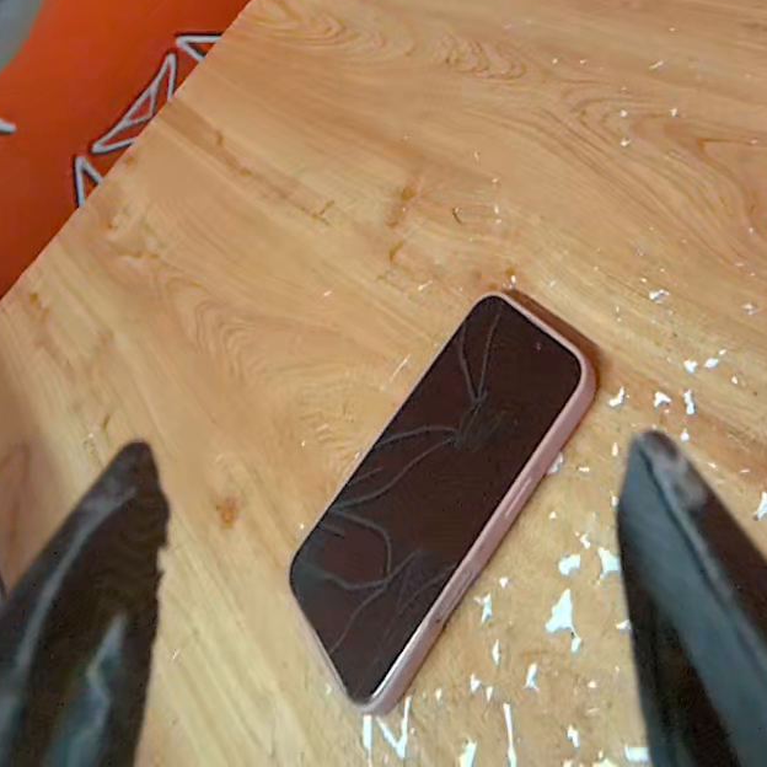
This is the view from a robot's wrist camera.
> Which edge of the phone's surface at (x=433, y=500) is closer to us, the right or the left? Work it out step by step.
Normal (right, down, forward): [-0.56, -0.40, -0.73]
Result: right
